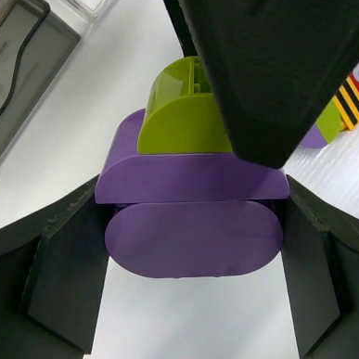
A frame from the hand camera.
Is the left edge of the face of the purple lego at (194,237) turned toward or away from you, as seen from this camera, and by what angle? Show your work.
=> Normal (right, down, forward): x=-0.04, y=0.59, z=-0.80
Result: Away from me by 1°
